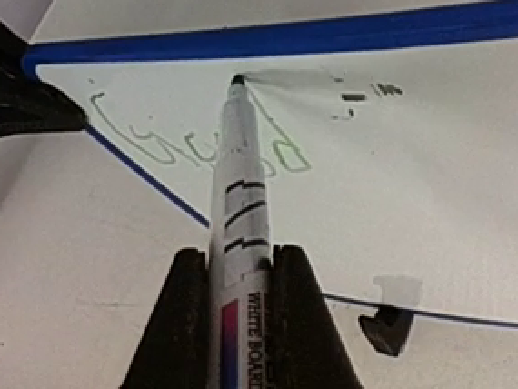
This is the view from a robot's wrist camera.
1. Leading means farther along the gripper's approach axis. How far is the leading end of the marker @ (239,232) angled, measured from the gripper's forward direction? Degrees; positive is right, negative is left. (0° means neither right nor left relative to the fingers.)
0
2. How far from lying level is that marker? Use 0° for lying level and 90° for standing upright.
24 deg
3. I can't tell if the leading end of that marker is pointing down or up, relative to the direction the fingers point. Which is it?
down
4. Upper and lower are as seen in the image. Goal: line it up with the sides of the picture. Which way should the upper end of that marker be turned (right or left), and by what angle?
0 deg
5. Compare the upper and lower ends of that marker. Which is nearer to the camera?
the lower end
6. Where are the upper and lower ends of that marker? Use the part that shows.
(238,77) and (240,388)
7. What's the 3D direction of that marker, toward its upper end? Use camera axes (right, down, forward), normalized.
[-0.03, -0.60, 0.80]
